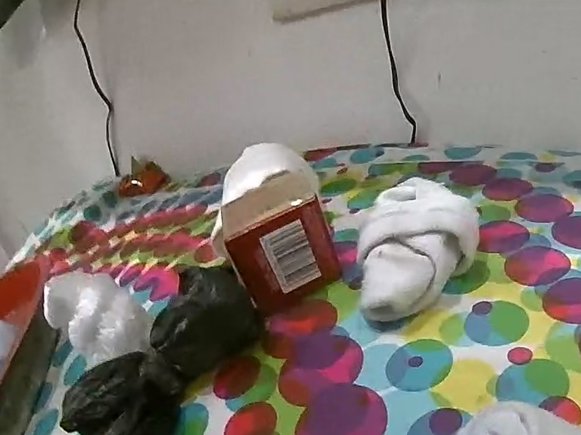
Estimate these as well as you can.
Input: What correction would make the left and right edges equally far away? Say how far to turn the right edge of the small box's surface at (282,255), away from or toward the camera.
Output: Turn it toward the camera by 4 degrees
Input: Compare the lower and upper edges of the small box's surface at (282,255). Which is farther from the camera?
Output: Lower
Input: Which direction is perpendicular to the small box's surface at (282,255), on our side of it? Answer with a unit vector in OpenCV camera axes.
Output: x=0.06, y=0.40, z=-0.91
